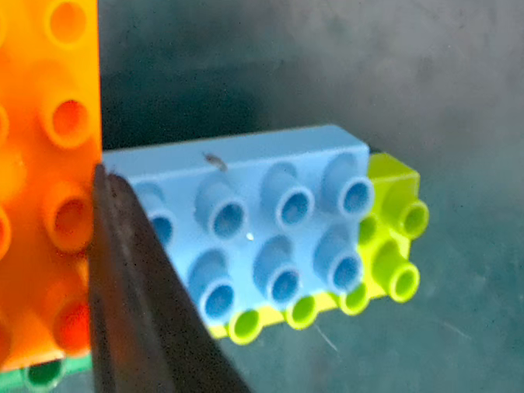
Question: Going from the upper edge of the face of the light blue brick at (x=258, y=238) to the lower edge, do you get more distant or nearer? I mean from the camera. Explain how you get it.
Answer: Normal (right, down, forward): [0.63, 0.40, -0.67]
Result: More distant

